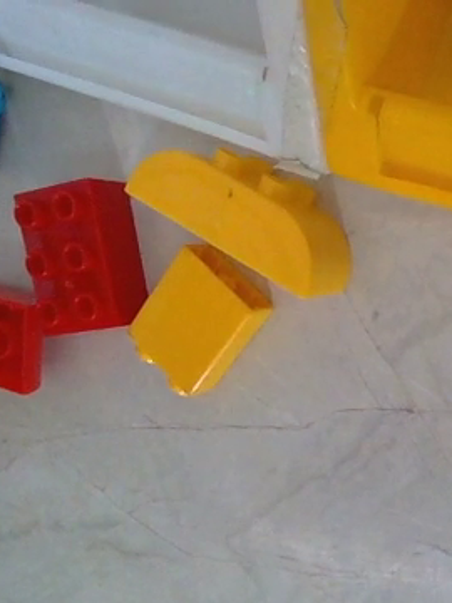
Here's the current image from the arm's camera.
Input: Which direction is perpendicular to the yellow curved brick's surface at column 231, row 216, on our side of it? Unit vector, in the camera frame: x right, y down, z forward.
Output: (-0.52, 0.11, -0.85)
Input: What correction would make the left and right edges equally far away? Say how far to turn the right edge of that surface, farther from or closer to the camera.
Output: turn it 31° farther from the camera
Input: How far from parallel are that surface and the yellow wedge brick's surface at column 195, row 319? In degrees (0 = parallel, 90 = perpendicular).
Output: 2°
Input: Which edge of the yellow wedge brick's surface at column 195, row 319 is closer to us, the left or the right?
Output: the right edge
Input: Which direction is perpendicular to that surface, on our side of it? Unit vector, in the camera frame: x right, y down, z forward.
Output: (-0.51, 0.08, -0.86)
